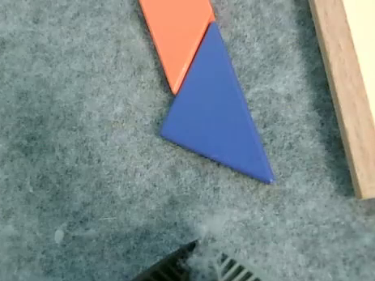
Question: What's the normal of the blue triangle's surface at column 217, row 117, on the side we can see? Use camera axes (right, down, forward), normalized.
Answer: (-0.31, -0.25, -0.92)

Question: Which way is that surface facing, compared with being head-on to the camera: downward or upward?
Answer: up

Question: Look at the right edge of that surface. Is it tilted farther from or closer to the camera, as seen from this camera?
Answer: closer

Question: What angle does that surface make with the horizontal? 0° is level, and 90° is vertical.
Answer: 2 deg

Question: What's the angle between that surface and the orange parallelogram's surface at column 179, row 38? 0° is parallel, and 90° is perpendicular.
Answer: 1 deg

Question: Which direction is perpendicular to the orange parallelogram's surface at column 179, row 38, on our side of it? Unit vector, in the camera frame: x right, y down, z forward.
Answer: (-0.32, -0.24, -0.92)

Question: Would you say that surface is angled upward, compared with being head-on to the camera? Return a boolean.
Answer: true

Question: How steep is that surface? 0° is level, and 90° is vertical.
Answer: 3 deg

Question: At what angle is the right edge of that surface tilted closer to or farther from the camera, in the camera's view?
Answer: 22 deg closer

